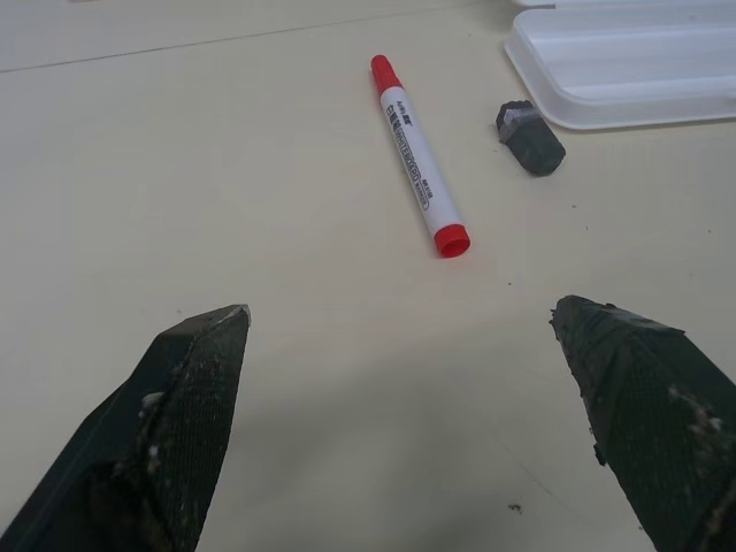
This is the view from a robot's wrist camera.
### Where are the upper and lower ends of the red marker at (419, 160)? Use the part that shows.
(377, 56) and (457, 256)

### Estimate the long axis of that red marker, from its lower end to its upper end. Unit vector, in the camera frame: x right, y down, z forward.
x=-0.22, y=-0.83, z=0.51

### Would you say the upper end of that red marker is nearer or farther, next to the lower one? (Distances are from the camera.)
farther

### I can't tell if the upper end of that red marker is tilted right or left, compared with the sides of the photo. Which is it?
left

